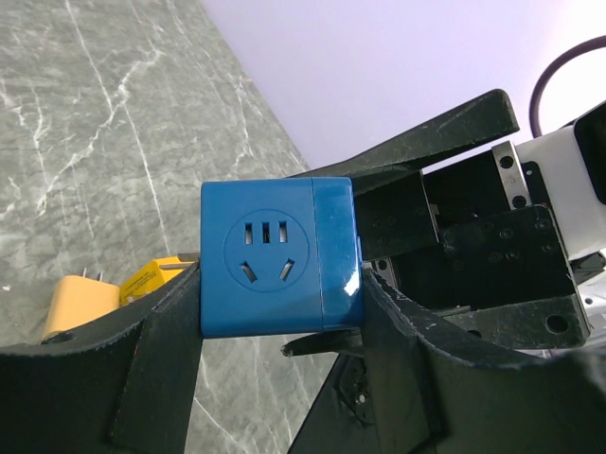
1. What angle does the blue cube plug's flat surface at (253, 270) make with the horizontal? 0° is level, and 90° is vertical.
52°
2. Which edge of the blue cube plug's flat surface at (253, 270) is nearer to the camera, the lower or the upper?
The lower edge
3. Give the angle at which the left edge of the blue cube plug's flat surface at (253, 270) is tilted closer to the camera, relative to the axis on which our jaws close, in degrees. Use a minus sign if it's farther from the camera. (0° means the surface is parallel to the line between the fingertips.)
3
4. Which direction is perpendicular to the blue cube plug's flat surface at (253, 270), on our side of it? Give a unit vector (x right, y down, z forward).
x=0.04, y=-0.28, z=-0.96
